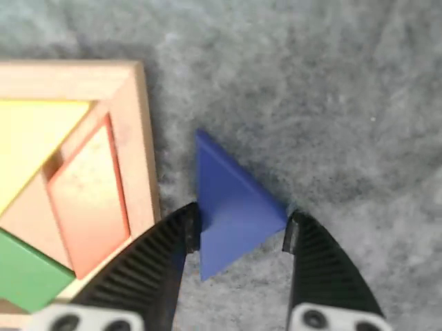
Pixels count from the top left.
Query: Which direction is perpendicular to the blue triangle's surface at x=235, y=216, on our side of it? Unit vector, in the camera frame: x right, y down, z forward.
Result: x=-0.16, y=0.44, z=-0.88
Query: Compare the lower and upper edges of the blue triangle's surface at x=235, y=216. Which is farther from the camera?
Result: lower
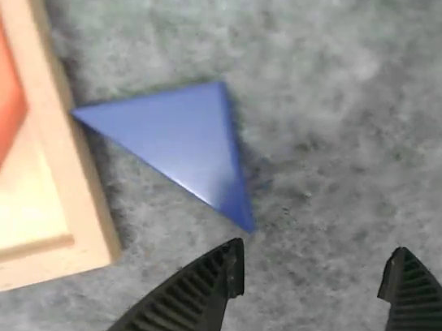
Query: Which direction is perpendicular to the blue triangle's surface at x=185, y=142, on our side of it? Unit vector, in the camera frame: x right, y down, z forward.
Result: x=-0.10, y=0.12, z=-0.99
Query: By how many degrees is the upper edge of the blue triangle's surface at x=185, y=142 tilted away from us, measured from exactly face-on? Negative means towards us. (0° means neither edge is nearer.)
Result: -4
